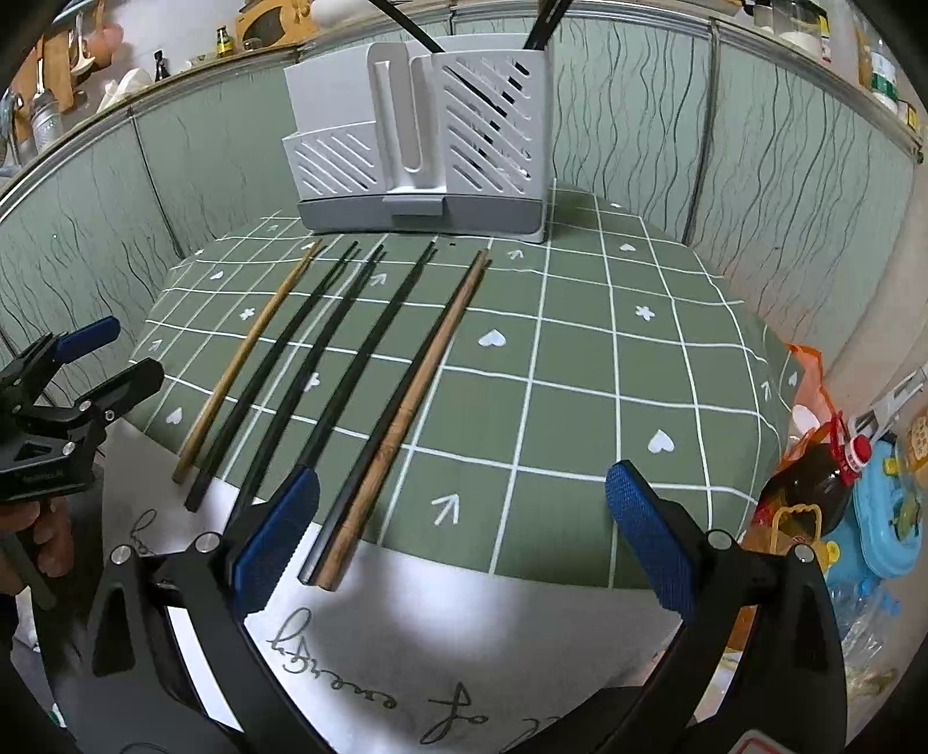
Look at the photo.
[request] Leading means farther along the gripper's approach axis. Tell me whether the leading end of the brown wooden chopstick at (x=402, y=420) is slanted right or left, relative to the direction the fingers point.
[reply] right
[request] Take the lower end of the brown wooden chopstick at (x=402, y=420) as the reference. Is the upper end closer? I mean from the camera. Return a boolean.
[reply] false
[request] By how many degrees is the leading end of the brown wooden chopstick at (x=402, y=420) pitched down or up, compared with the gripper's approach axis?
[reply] up by 37 degrees
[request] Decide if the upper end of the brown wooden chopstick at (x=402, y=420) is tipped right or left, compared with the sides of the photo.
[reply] right
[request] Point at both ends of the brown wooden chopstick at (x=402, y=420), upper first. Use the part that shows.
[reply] (x=486, y=251) and (x=324, y=589)
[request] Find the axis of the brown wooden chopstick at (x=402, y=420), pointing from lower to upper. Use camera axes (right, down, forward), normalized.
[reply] [0.31, -0.76, 0.58]
